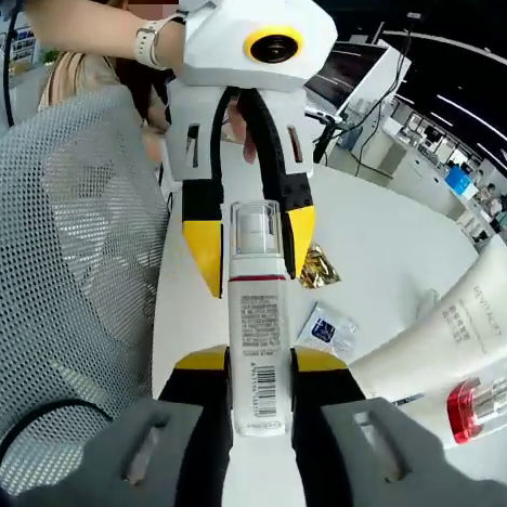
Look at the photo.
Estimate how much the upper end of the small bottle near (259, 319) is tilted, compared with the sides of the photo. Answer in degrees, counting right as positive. -1
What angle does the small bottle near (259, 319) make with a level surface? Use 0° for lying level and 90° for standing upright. 27°.
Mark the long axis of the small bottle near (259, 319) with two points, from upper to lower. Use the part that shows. (257, 201) and (262, 436)
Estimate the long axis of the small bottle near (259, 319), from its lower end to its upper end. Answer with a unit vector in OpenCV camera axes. [-0.01, -0.97, 0.23]
